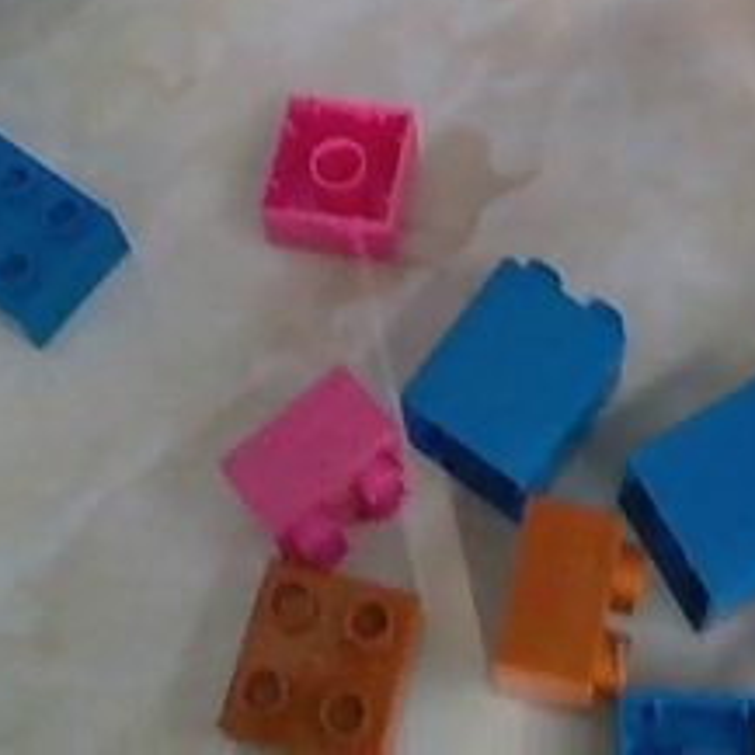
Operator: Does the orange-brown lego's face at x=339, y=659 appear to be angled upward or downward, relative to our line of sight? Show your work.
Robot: Normal (right, down, forward): x=-0.13, y=-0.35, z=-0.93
Result: up
